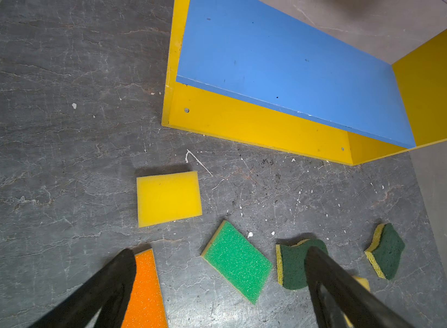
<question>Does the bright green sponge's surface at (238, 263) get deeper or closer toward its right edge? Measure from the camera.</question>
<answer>Deeper.</answer>
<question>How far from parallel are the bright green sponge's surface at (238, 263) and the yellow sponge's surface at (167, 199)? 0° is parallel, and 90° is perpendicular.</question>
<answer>1 degree.</answer>
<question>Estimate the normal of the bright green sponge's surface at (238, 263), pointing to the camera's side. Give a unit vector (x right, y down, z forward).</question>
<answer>[0.34, -0.26, -0.90]</answer>
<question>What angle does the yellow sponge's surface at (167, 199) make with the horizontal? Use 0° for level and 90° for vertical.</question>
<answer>1 degree.</answer>
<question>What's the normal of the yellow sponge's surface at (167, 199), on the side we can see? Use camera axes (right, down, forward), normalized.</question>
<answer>[0.36, -0.25, -0.90]</answer>
